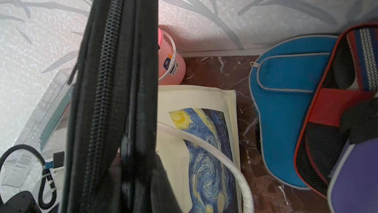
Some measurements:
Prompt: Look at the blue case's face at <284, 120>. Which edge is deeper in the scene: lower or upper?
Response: The upper edge.

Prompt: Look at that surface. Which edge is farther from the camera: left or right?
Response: The left edge.

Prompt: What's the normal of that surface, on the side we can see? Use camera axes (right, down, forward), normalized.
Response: x=-0.63, y=-0.28, z=-0.72

